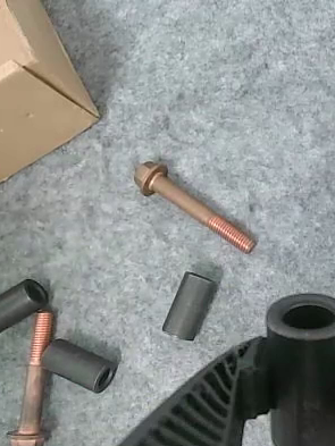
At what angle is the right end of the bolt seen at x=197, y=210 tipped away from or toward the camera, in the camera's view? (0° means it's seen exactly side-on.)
20° toward the camera
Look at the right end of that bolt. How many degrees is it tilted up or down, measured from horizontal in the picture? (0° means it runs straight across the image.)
35° down
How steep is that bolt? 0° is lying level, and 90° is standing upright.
3°
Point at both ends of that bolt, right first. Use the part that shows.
x=252, y=248 and x=136, y=168
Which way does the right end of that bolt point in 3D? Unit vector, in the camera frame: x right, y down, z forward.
[0.75, 0.55, -0.37]
